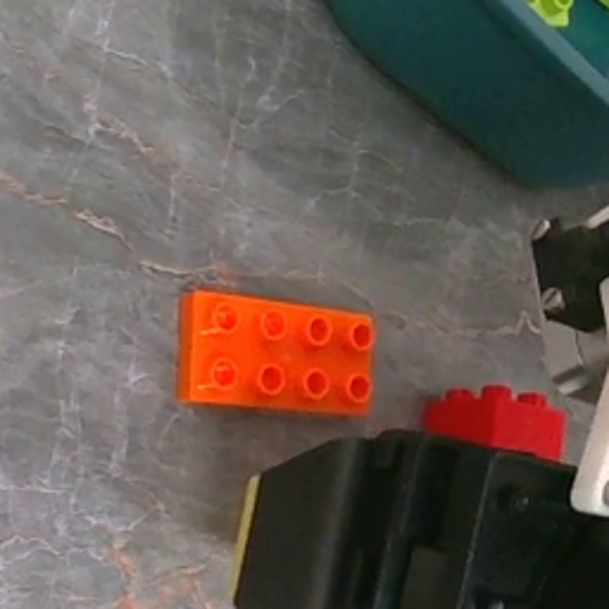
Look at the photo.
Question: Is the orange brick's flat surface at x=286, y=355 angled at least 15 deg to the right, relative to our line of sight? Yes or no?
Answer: yes

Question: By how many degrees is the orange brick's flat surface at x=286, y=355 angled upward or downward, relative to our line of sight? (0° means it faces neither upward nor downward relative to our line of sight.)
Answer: 8 deg up

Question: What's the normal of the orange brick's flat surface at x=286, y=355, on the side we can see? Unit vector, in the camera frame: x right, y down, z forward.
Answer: (0.57, -0.15, -0.81)

